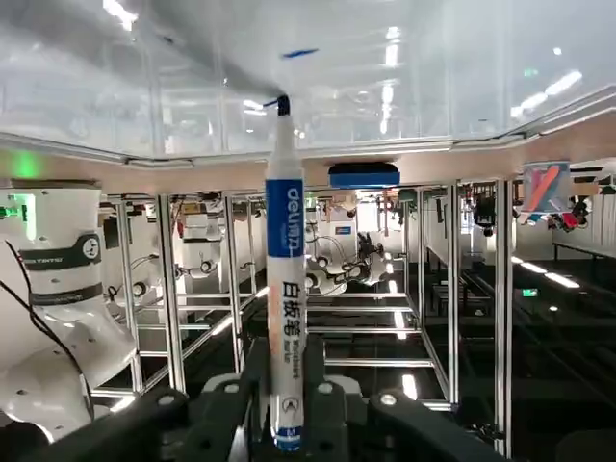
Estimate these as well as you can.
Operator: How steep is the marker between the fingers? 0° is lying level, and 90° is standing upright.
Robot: 87 degrees
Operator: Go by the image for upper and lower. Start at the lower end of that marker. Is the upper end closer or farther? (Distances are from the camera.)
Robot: Closer
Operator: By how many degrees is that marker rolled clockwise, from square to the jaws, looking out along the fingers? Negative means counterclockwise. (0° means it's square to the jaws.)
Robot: 0
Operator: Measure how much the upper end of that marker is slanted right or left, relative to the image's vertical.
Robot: Left by 1 degree
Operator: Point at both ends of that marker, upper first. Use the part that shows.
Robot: (284, 95) and (288, 451)
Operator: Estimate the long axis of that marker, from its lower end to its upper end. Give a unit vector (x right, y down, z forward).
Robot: x=0.00, y=-0.99, z=-0.10
